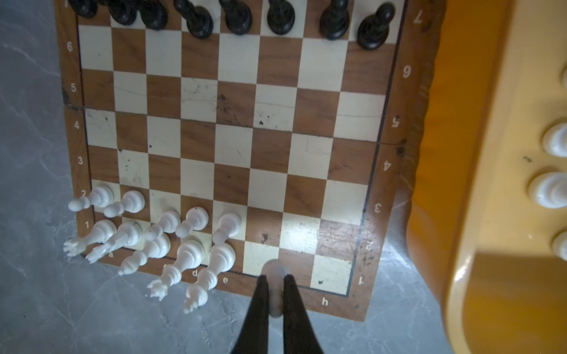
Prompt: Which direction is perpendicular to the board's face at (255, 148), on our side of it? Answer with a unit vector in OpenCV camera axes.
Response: (-0.12, 0.21, -0.97)

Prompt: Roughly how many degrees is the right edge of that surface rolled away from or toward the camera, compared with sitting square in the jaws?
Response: 10° toward the camera

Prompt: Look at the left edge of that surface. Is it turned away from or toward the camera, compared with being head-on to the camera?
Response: Away from the camera

